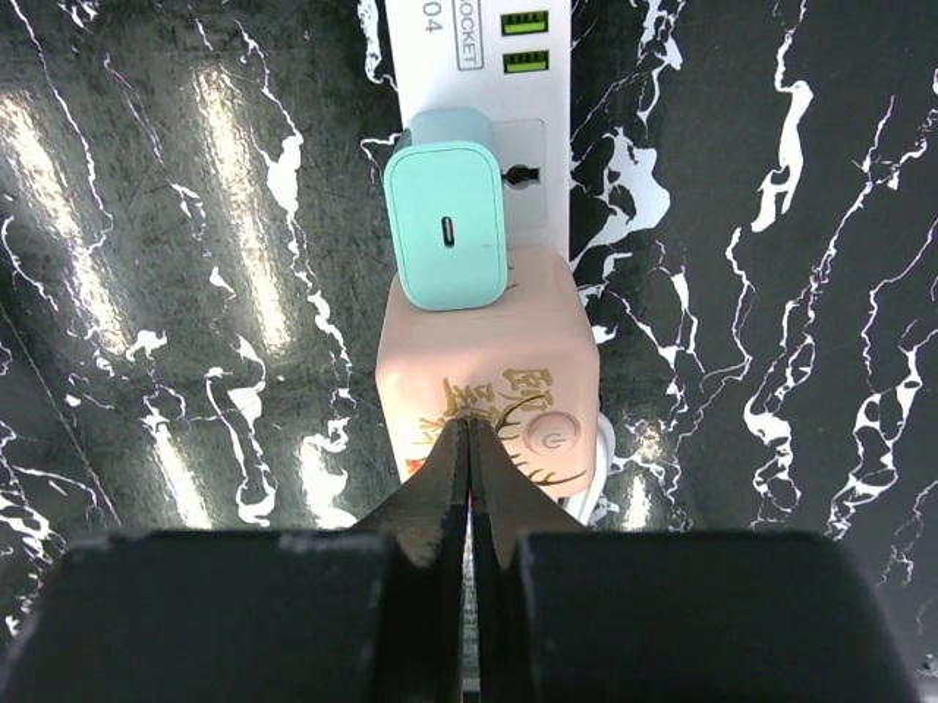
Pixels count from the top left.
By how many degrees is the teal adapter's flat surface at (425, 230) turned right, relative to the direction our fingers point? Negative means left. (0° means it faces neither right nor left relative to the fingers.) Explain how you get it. Normal (right, down, forward): (0.01, 0.53, -0.85)
Fingers: (0.00, -0.76, 0.65)
Result: 1
